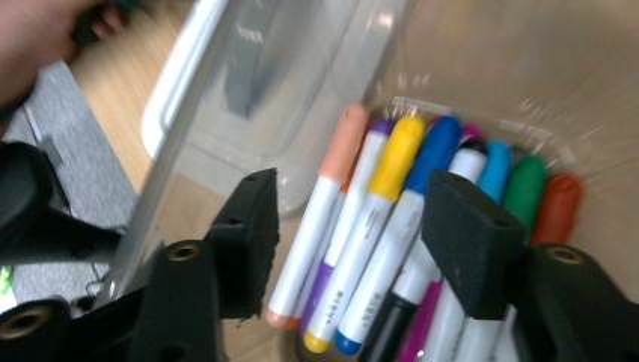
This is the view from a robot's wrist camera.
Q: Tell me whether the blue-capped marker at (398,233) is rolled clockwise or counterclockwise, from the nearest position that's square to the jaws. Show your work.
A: Ends: upper (451,116); lower (344,353)
Axis, lower to upper (right, down, forward): [0.41, -0.91, -0.01]
Fingers: [-0.01, -0.31, 0.95]
Result: clockwise
